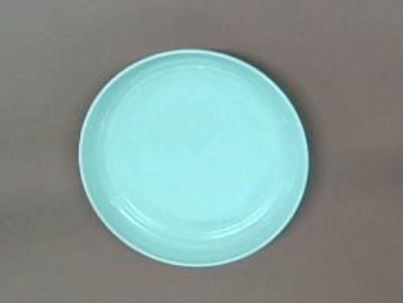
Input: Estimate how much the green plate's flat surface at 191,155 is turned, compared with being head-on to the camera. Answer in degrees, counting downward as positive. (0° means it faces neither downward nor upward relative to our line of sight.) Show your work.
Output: Normal (right, down, forward): x=-0.12, y=0.32, z=-0.94
Result: 19
